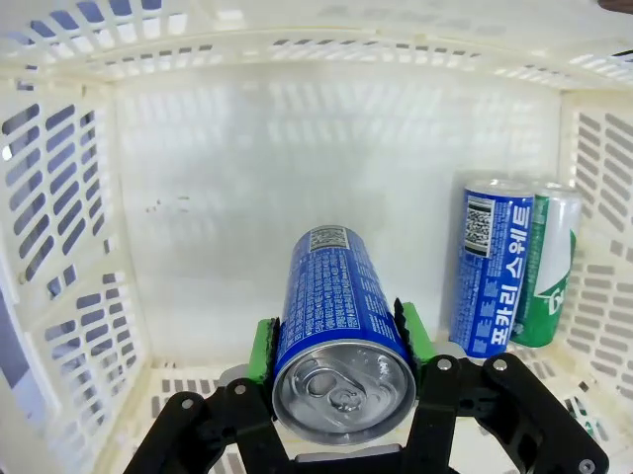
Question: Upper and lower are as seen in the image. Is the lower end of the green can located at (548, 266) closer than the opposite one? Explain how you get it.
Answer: Ends: lower (530, 346); upper (559, 183)
Axis, upper to lower (right, down, forward): x=0.03, y=0.96, z=0.28
Result: No.

